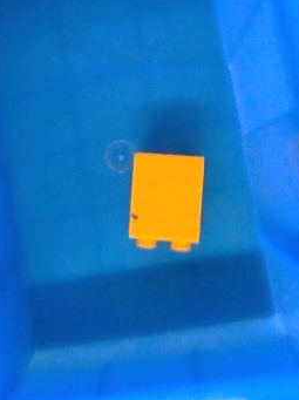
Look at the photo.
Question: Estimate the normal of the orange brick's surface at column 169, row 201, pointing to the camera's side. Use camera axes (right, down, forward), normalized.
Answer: x=-0.05, y=0.08, z=-1.00

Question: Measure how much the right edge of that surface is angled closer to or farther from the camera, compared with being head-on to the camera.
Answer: Closer by 1 degree.

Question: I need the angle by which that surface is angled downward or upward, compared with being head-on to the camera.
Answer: Down by 5 degrees.

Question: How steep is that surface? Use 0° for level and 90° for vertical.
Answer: 1 degree.

